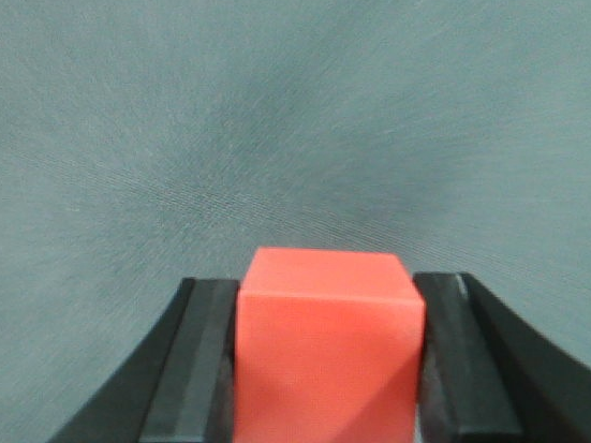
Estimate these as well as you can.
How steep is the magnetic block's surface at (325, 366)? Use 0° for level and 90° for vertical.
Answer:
26 degrees
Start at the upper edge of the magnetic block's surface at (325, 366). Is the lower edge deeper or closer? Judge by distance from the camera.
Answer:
Deeper
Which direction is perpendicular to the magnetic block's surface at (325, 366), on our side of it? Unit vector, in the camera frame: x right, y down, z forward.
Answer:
[-0.02, 0.29, -0.96]
